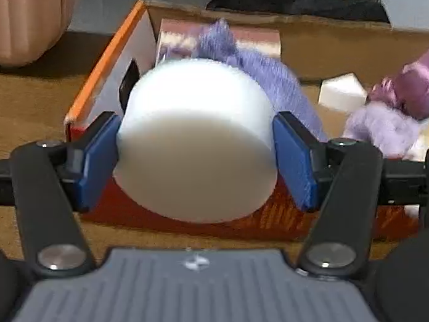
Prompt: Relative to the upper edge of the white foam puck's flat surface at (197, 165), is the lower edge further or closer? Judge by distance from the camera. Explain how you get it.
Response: Normal (right, down, forward): (-0.03, 0.66, -0.76)
Result: Further.

